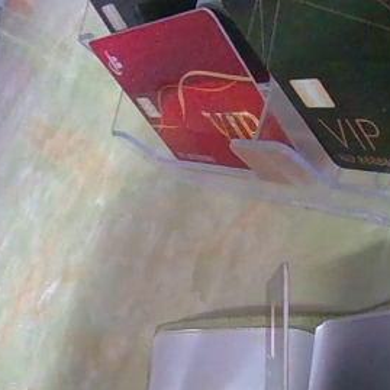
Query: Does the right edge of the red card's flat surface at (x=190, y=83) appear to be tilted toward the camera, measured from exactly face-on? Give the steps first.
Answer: Normal (right, down, forward): (-0.66, 0.69, -0.29)
Result: yes
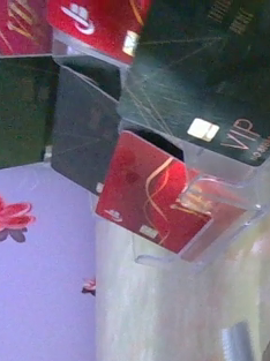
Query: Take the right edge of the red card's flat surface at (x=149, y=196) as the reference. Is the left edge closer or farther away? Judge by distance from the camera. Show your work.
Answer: Normal (right, down, forward): (-0.44, 0.77, -0.47)
Result: farther away
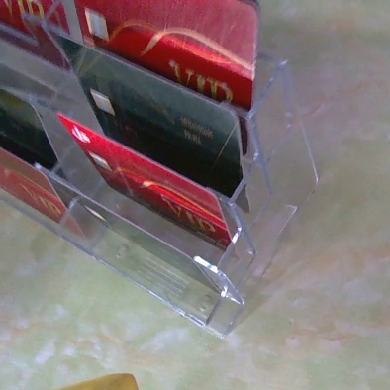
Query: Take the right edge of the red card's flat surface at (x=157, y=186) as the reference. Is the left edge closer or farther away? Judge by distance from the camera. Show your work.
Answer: Normal (right, down, forward): (-0.58, 0.75, -0.31)
Result: farther away
